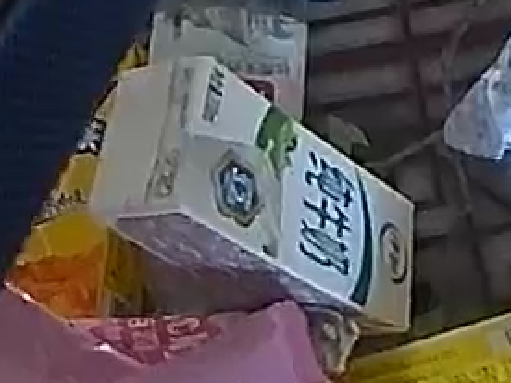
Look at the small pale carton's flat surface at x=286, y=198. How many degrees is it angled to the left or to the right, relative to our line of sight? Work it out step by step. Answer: Normal (right, down, forward): x=0.76, y=-0.15, z=-0.63
Result: Right by 52°
